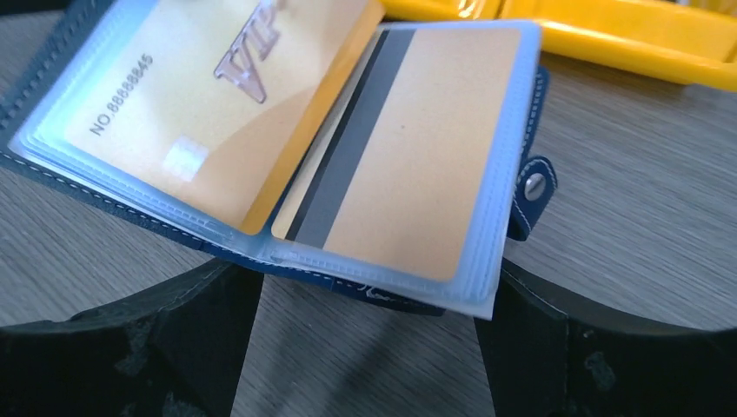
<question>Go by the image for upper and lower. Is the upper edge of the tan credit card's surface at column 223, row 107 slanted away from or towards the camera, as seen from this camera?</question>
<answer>Away from the camera.</answer>
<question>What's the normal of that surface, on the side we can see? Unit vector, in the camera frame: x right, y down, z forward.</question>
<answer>x=0.22, y=-0.11, z=-0.97</answer>
